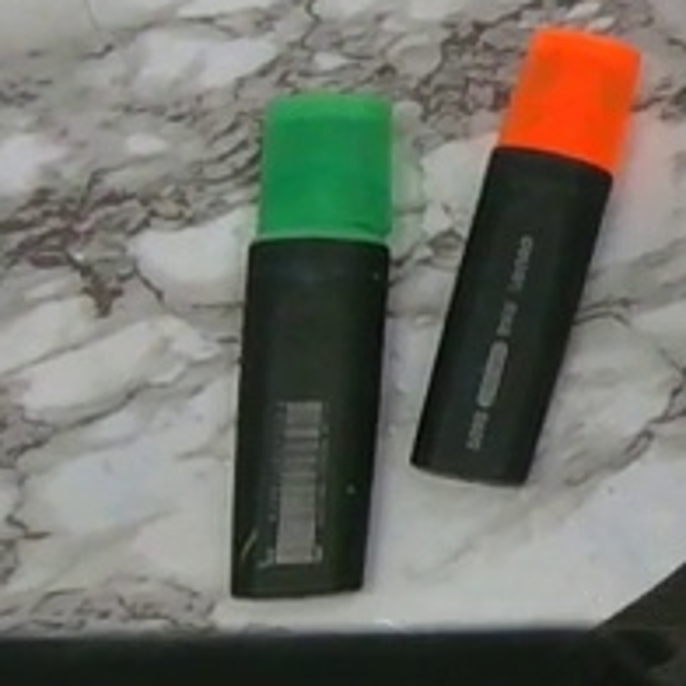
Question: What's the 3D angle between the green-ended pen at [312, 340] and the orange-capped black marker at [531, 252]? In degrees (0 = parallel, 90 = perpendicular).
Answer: 15 degrees

